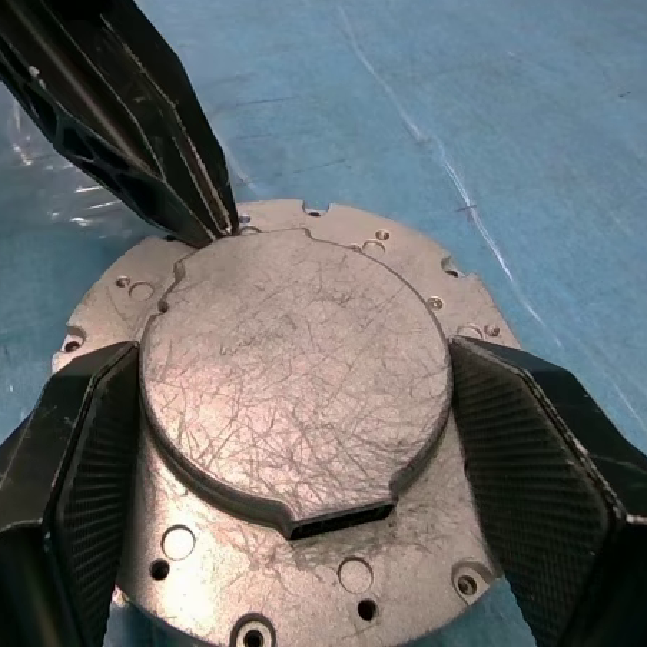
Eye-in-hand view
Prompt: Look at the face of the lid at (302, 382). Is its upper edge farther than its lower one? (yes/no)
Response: yes

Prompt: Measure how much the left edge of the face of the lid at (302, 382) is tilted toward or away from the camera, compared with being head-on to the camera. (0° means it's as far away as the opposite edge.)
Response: toward the camera by 6°

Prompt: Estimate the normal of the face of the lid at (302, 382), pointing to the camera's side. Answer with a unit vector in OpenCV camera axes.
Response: [0.12, -0.58, -0.81]

